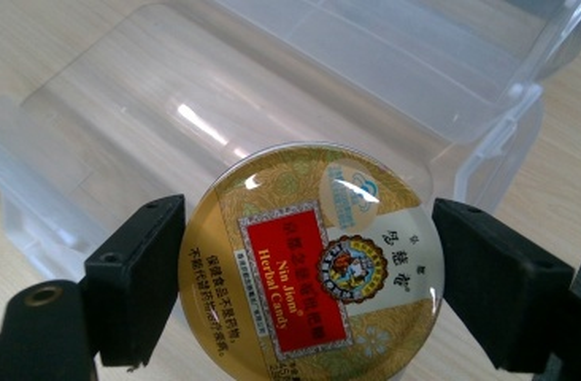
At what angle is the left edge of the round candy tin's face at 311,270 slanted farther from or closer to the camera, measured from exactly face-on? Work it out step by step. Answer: Normal (right, down, forward): [0.03, -0.03, -1.00]
Result: 5° closer
